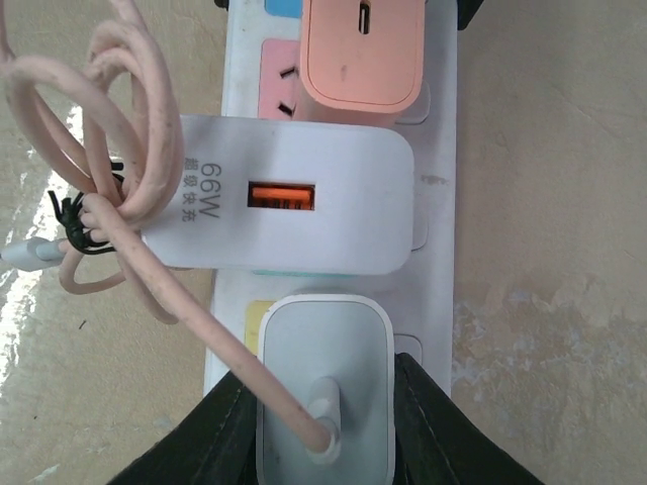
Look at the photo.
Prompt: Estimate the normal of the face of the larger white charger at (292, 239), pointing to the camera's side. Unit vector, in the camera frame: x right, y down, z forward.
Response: [0.17, -0.04, -0.99]

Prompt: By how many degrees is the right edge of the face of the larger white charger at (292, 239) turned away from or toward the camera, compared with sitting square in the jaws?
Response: away from the camera by 10°

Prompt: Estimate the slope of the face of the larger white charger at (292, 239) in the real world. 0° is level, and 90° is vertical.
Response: 5°

